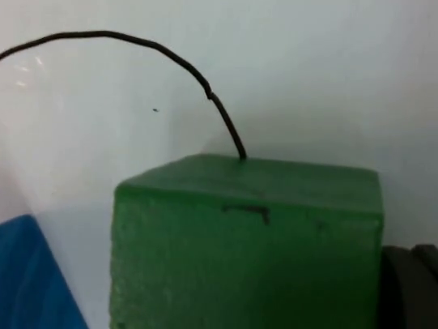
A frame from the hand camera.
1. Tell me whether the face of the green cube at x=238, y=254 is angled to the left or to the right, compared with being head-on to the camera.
to the left
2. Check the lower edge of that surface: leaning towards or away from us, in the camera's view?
away from us
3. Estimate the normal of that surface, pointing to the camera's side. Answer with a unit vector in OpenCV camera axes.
[-0.24, 0.14, -0.96]
